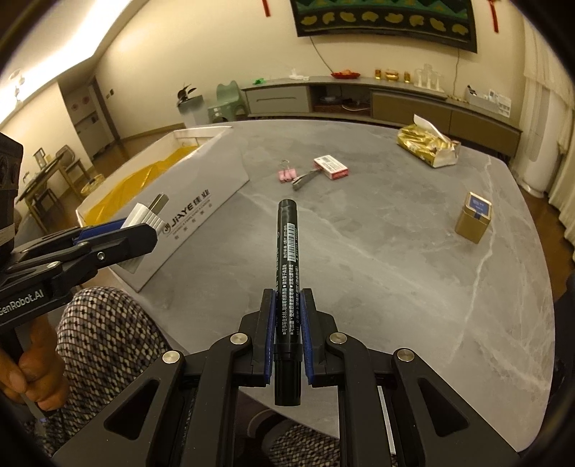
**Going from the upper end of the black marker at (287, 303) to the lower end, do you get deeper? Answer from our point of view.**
No.

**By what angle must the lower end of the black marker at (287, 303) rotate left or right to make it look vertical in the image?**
0°.

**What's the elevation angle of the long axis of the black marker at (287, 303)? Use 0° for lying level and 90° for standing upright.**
6°.

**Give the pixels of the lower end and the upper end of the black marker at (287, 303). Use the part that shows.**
(287, 405) and (287, 199)

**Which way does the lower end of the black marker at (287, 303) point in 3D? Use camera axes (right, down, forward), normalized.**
x=0.00, y=0.79, z=-0.61

